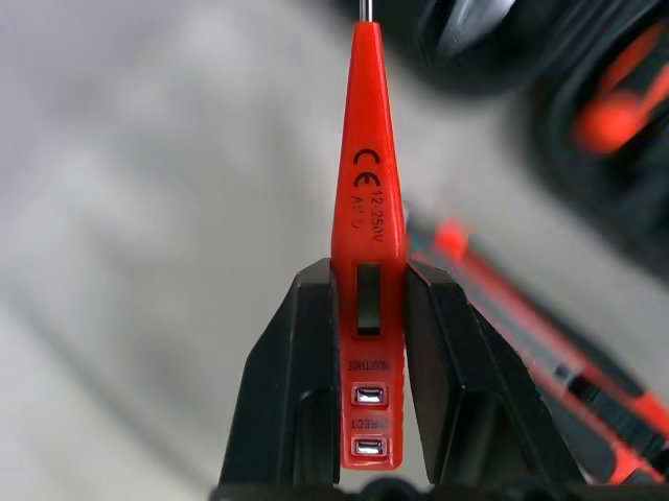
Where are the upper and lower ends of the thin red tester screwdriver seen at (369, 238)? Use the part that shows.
(367, 0) and (372, 469)
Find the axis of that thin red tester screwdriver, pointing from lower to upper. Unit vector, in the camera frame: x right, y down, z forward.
(-0.02, -0.99, -0.10)
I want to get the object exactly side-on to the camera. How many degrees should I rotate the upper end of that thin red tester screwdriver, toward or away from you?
Turn it away from me by 6 degrees
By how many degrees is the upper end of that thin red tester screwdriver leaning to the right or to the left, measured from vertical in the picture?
Left by 1 degree
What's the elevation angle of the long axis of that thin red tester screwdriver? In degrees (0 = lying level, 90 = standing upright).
10 degrees
